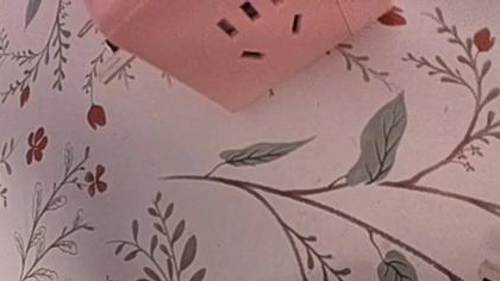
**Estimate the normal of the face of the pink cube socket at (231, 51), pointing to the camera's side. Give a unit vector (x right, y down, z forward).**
[0.45, 0.79, -0.40]

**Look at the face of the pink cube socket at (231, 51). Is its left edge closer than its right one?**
Yes.

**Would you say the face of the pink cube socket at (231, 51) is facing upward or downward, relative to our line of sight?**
Downward.

